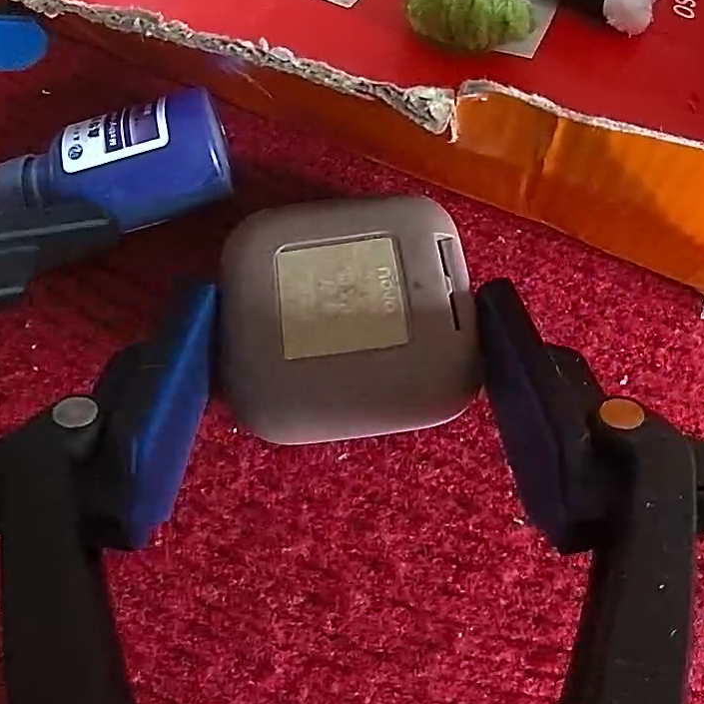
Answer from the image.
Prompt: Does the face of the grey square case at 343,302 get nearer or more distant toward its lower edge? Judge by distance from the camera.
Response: nearer

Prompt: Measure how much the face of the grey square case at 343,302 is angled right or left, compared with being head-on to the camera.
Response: left by 3°

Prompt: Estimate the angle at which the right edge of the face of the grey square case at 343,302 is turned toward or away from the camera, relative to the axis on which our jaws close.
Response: toward by 3°

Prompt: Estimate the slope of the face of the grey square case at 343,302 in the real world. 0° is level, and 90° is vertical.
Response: 1°

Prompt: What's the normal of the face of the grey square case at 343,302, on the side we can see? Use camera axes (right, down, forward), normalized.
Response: [-0.04, -0.29, -0.96]

